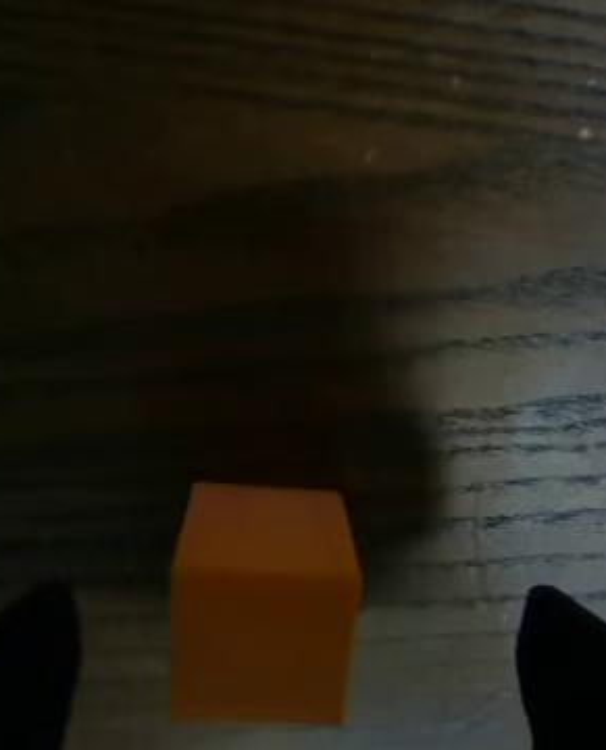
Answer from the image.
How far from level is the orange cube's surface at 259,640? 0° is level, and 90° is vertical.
3 deg.
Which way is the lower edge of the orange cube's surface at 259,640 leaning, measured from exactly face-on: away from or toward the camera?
Away.
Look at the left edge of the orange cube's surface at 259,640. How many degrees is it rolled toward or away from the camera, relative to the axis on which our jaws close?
1 deg toward.
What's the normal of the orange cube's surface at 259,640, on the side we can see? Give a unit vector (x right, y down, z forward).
[0.01, 0.21, -0.98]
